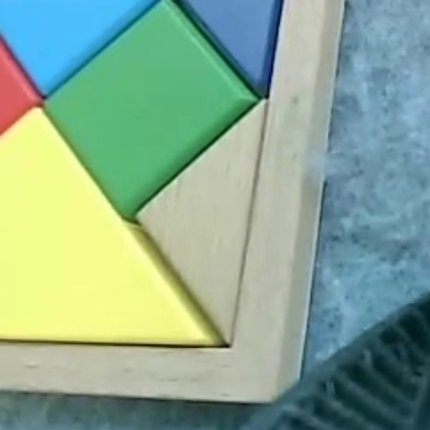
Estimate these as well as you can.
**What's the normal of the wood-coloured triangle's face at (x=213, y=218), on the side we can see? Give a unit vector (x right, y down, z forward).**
[-0.51, -0.22, -0.83]

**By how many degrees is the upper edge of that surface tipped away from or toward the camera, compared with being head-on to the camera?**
14 deg away.

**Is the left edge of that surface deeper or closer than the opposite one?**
Deeper.

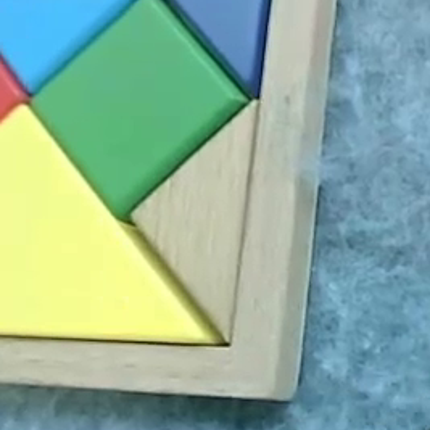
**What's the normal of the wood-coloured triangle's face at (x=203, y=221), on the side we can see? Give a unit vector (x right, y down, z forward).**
[-0.51, -0.24, -0.82]

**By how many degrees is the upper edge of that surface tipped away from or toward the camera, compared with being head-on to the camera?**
16 deg away.

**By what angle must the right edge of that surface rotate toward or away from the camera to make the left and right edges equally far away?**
Turn it 33 deg away from the camera.

